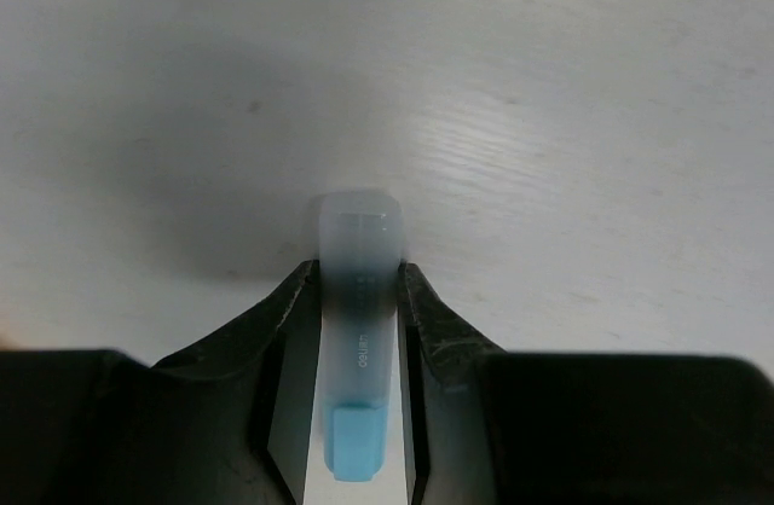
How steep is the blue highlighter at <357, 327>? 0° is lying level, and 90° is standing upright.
10°
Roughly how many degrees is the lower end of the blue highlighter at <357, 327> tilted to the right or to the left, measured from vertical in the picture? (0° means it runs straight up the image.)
left by 3°
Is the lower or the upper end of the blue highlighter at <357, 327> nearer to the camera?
upper
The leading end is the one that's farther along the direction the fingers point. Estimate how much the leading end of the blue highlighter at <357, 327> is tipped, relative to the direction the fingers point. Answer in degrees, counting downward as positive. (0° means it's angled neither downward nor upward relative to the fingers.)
-60
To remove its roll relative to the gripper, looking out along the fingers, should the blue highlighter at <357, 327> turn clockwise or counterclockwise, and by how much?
turn it CCW by 4°
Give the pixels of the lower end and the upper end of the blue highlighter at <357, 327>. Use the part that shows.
<350, 481> and <364, 191>
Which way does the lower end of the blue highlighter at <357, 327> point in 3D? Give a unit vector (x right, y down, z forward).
x=-0.06, y=0.91, z=0.41
